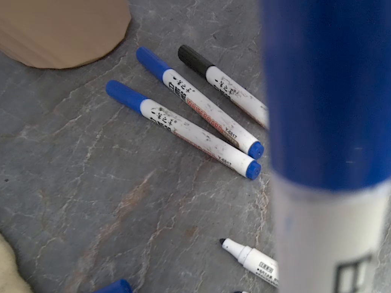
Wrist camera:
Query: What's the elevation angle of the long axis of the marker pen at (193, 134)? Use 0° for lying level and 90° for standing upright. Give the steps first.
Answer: Ends: left (107, 83); right (259, 173)
Axis, right to left (right, down, forward): (-0.73, -0.40, 0.55)
Up: (-0.26, -0.57, -0.78)
Result: 0 degrees
